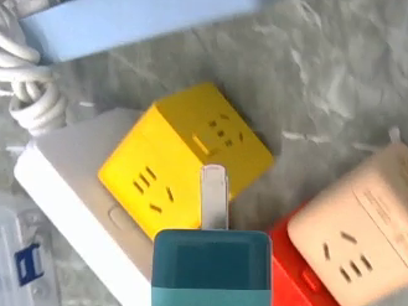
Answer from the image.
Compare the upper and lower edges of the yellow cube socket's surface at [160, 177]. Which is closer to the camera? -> Upper
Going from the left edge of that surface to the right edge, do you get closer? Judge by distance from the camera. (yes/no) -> Yes
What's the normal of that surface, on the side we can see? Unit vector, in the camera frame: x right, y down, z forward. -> x=-0.51, y=0.26, z=-0.82
